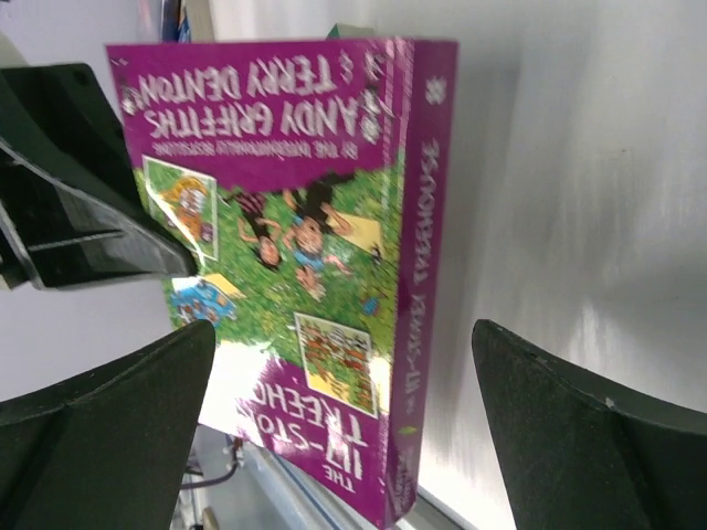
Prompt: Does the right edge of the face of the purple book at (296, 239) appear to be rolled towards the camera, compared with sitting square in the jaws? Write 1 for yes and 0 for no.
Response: 1

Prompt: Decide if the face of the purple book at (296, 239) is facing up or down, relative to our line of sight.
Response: Down.

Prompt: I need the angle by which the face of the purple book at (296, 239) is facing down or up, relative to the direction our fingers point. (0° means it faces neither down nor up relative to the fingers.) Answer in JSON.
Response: {"direction": "up", "degrees": 24}

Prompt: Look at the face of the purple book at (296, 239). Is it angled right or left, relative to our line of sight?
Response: Left.

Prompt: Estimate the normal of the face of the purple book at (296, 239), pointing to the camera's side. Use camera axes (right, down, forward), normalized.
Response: [-0.51, 0.36, -0.78]

